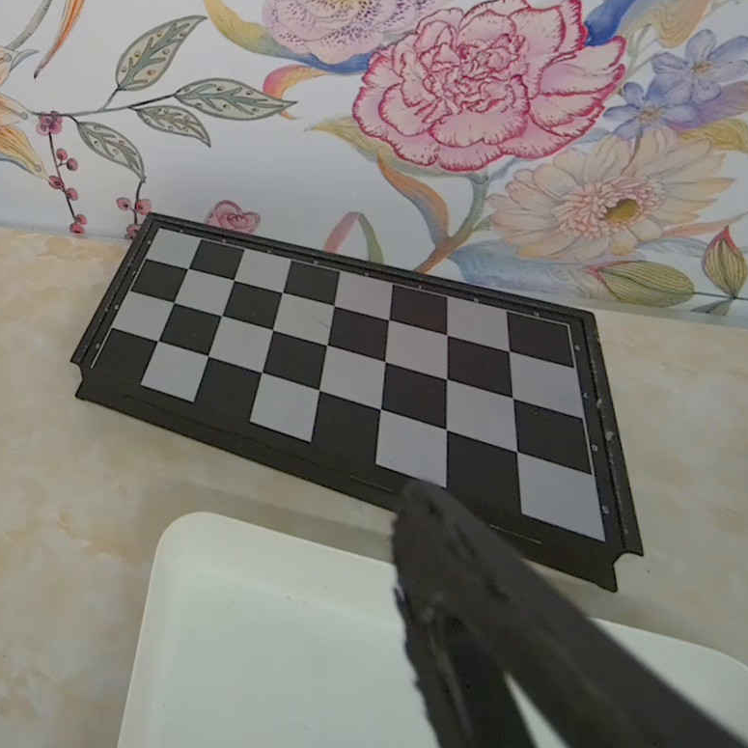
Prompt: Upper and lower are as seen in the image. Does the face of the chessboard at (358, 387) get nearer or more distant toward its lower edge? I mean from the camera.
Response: Nearer.

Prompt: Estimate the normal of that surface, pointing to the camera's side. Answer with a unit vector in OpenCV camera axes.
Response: (0.18, -0.62, -0.76)

